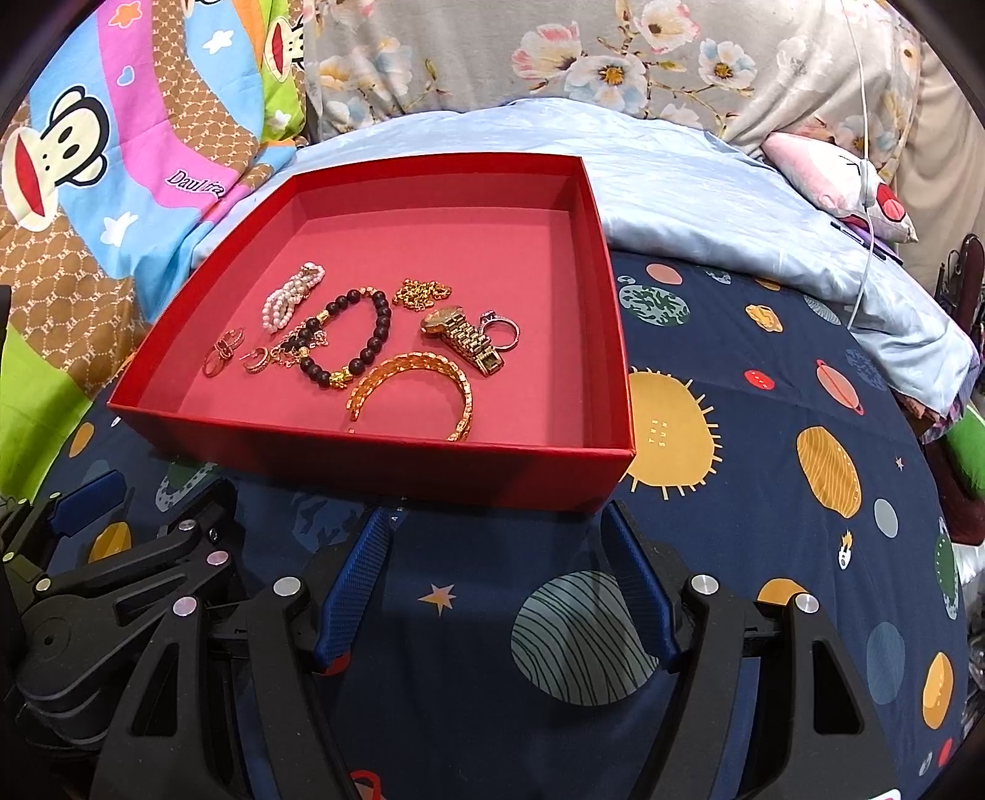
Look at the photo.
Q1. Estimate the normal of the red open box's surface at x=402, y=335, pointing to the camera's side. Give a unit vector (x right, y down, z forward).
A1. x=-0.03, y=-0.57, z=-0.82

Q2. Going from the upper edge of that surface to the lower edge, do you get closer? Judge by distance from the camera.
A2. Yes.

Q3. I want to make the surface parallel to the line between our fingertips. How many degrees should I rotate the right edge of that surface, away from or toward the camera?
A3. Turn it away from the camera by 2°.

